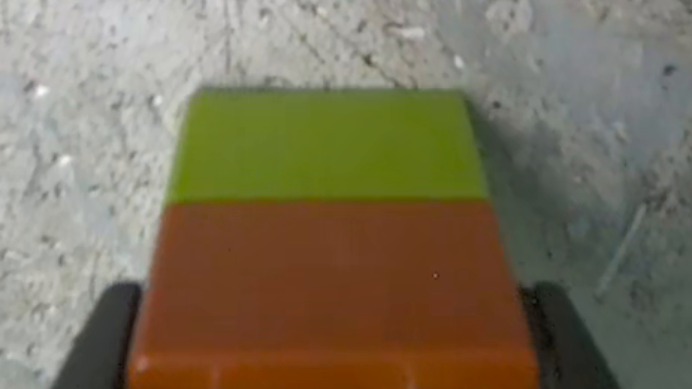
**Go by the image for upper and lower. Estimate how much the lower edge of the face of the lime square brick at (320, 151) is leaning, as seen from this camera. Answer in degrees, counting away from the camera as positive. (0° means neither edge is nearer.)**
-59

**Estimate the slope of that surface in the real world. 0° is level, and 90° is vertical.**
89 deg

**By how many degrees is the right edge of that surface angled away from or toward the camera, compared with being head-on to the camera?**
2 deg away

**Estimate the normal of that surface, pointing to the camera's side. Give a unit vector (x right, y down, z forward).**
(0.02, -0.84, -0.54)

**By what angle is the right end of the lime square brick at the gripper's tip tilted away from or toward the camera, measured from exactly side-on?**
4 deg away

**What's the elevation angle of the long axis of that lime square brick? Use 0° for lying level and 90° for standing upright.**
5 deg

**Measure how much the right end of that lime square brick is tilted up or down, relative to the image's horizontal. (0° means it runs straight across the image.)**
1 deg up

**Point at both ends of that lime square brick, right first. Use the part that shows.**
(483, 142) and (169, 149)

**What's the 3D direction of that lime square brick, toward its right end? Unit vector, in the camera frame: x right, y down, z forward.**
(1.00, -0.03, 0.09)

